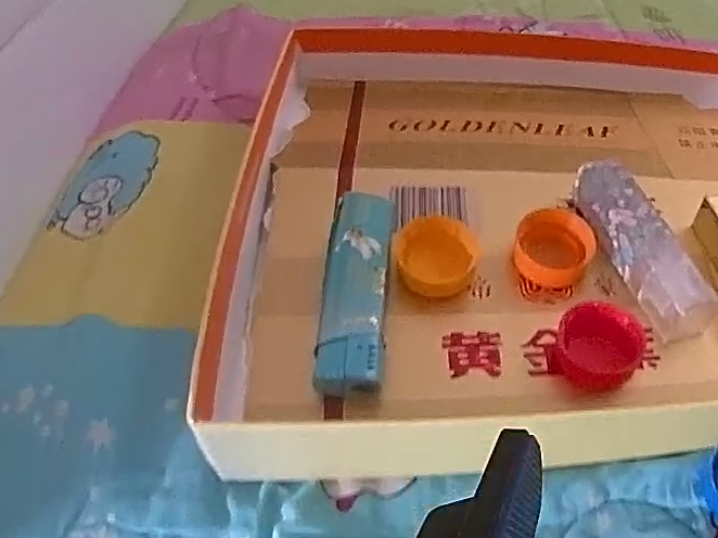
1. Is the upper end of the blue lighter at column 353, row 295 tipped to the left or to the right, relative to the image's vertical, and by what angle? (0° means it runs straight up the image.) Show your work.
Ends: upper column 364, row 193; lower column 347, row 398
Result: 5 degrees to the right
